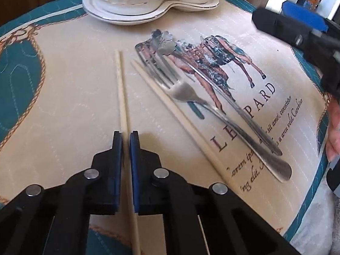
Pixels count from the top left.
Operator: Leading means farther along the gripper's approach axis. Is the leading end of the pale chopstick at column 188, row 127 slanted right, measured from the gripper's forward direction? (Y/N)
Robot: N
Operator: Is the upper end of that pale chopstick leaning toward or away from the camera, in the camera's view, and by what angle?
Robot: 8° away
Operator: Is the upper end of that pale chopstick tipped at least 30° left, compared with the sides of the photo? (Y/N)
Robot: Y
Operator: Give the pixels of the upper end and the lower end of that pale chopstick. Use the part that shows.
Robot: column 132, row 61 and column 240, row 195
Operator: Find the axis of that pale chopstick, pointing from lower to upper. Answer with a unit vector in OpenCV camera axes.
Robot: (-0.61, -0.77, 0.18)
